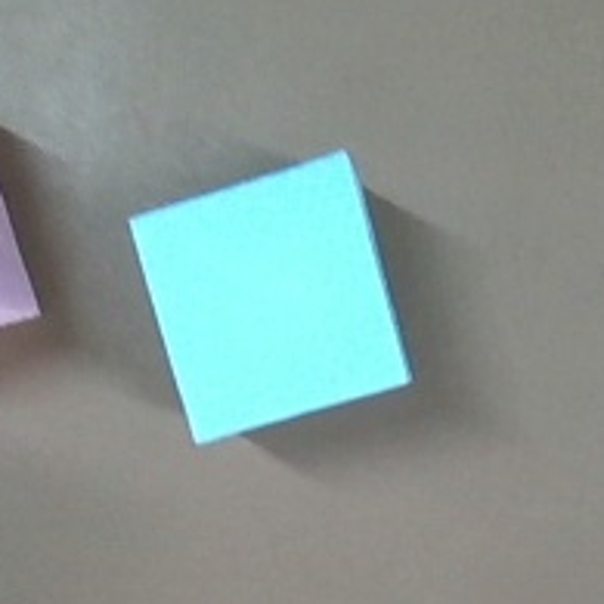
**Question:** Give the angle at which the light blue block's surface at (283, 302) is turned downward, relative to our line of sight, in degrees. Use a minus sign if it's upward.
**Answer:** -3

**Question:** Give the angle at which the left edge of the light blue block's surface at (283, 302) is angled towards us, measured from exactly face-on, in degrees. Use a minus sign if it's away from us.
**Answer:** -7

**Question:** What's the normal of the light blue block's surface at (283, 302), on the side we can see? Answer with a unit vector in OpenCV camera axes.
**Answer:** [-0.11, -0.06, -0.99]

